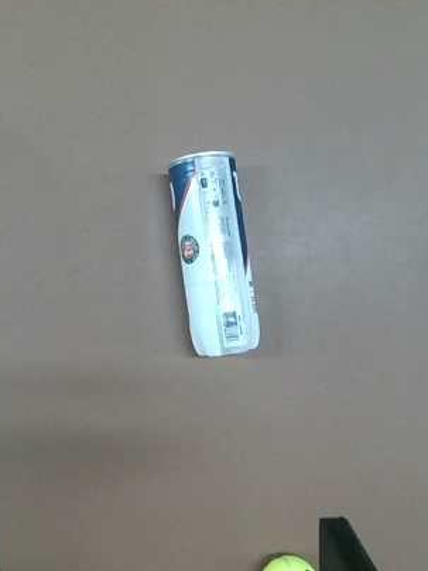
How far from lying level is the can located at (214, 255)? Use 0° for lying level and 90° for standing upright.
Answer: 1°
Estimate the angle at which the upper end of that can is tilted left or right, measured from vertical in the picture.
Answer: Left by 9°
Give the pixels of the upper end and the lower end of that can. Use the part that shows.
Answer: (198, 153) and (229, 354)
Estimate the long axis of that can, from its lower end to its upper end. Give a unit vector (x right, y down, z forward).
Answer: x=-0.15, y=-0.99, z=-0.01
